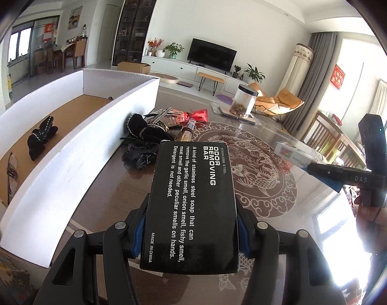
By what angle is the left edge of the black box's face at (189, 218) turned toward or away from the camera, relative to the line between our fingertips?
0°.
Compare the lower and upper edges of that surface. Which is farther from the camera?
Upper.
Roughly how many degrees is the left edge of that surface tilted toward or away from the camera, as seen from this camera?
0°.
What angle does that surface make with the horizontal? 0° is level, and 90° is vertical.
17°.
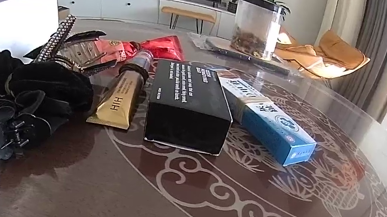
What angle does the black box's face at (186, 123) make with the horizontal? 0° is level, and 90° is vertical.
89°.
